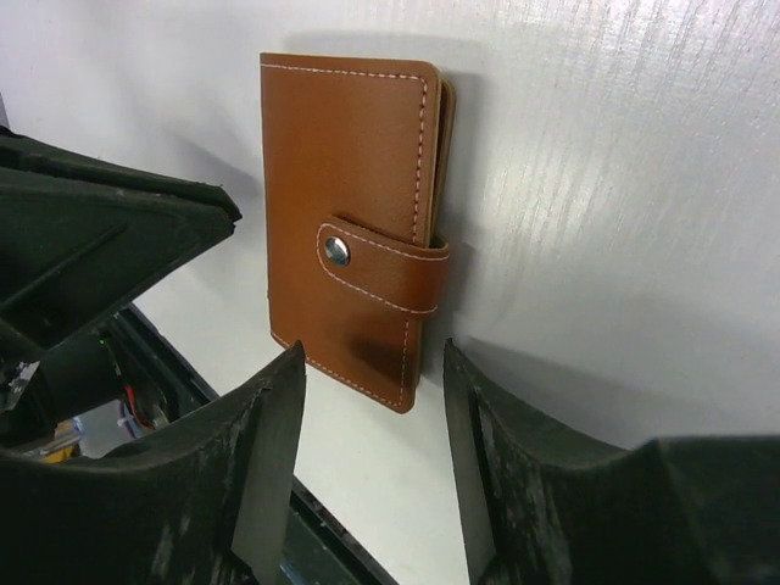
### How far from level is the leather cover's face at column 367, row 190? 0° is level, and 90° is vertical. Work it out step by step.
Normal (right, down, forward): (-0.66, 0.30, -0.69)
Up: (-0.68, 0.29, -0.67)
Result: 2 deg.

